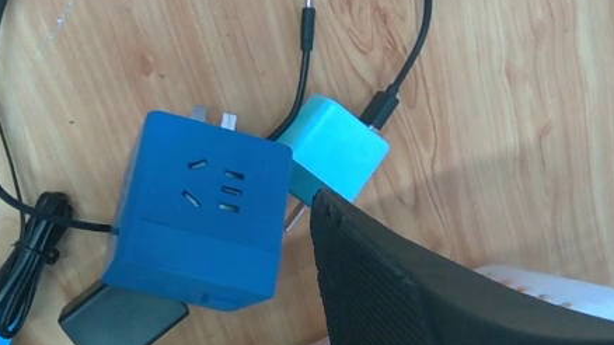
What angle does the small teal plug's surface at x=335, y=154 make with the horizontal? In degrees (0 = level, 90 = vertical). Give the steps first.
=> Normal (right, down, forward): [0.37, 0.23, -0.90]
Up: [0.35, 0.28, -0.89]
Result: 3 degrees
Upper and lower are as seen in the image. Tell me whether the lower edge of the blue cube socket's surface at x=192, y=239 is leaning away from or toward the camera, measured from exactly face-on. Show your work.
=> Normal (right, down, forward): [0.41, -0.30, -0.86]
Result: toward the camera
